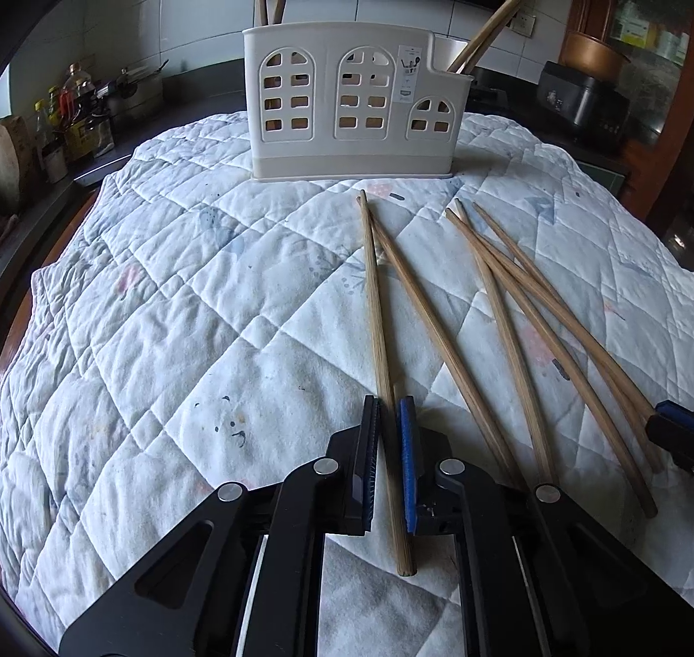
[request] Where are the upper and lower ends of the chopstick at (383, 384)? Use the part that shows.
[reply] (364, 190) and (406, 576)
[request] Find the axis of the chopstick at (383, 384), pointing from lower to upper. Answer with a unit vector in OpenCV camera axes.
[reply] (-0.03, -0.81, 0.58)
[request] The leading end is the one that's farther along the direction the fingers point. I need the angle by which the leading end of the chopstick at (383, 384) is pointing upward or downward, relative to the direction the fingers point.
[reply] 39° up
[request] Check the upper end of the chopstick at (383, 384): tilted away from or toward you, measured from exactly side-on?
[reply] Away
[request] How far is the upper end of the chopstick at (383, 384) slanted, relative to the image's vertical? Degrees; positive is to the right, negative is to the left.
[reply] -6
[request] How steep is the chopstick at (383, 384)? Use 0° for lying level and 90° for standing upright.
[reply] 1°
